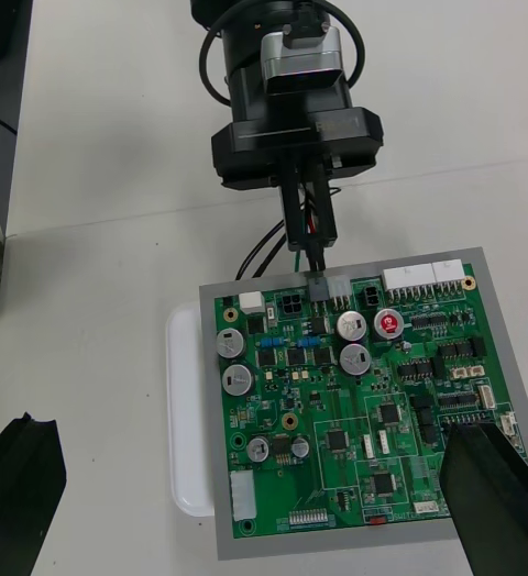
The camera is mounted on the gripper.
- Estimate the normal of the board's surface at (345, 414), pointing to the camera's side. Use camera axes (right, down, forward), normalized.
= (-0.11, -0.22, -0.97)
